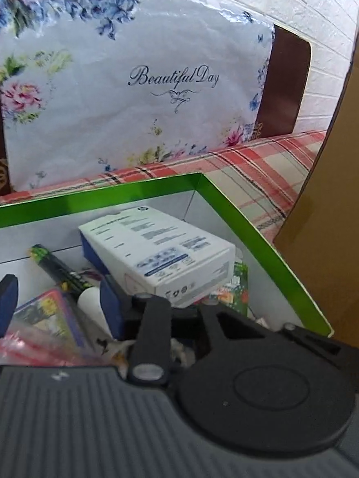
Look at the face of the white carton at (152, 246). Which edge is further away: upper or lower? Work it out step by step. Normal (right, down, forward): x=-0.03, y=-0.87, z=-0.49
Result: the upper edge
